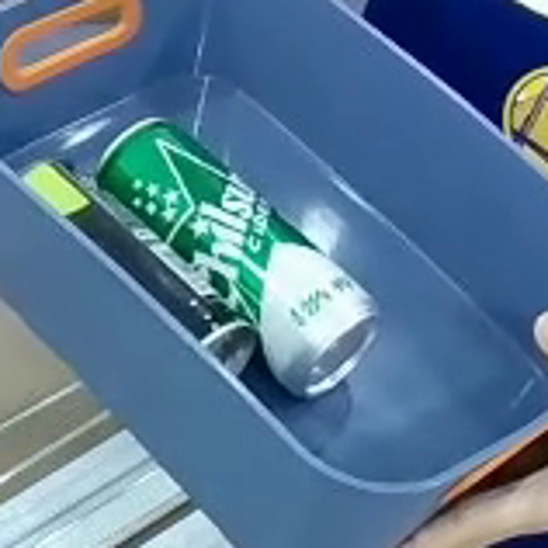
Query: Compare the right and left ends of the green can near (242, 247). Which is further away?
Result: The left end
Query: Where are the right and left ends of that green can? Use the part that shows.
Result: (359, 365) and (122, 133)
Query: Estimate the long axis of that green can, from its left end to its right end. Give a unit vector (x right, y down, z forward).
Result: x=0.67, y=0.67, z=-0.33
